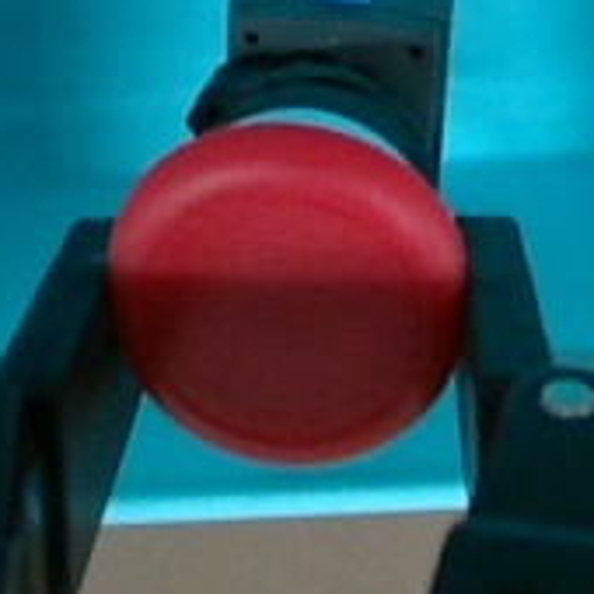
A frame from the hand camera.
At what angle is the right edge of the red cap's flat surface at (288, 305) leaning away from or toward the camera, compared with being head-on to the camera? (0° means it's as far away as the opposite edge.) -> 5° toward the camera
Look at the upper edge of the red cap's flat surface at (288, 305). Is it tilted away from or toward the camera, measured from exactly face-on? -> toward the camera
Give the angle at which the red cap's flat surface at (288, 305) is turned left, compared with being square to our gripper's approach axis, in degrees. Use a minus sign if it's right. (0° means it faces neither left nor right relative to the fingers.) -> 0
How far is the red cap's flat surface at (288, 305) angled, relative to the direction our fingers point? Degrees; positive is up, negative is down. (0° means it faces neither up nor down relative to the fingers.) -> -2
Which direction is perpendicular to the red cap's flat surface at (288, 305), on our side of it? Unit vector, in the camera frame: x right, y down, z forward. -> [-0.06, 0.46, -0.89]
